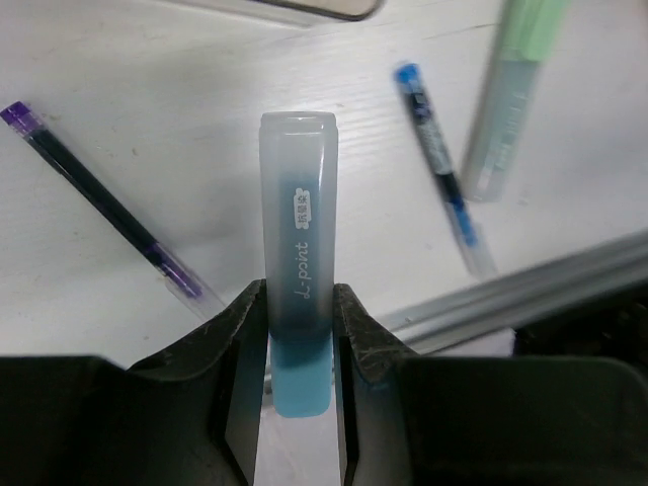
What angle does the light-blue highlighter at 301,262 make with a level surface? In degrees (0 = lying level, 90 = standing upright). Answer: 2°
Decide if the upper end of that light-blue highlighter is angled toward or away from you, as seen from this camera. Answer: toward me
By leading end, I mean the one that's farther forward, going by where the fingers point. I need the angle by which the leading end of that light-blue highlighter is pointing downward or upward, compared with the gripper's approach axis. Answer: 65° upward
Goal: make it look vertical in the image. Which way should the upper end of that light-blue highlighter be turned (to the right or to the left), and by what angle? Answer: 0°
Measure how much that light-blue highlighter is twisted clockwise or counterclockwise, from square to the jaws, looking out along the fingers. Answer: 2° clockwise
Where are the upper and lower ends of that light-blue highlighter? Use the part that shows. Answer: 301,111 and 300,417
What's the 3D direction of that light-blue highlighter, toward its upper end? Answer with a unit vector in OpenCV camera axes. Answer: [0.03, -0.91, -0.42]
